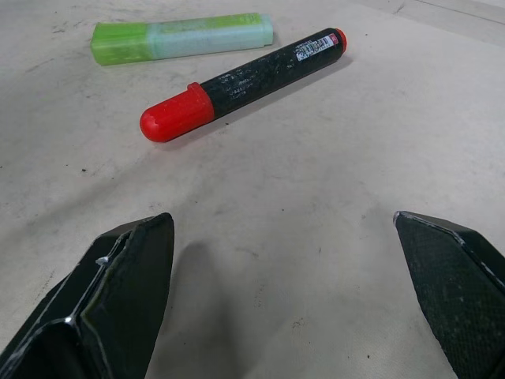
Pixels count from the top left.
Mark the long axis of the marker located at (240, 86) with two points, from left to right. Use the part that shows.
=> (143, 132) and (345, 37)
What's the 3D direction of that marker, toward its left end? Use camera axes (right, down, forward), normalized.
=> (-0.79, 0.50, -0.36)
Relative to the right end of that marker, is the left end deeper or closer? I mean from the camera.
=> Closer.
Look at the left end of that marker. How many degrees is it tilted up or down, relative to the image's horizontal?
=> Down by 25 degrees.
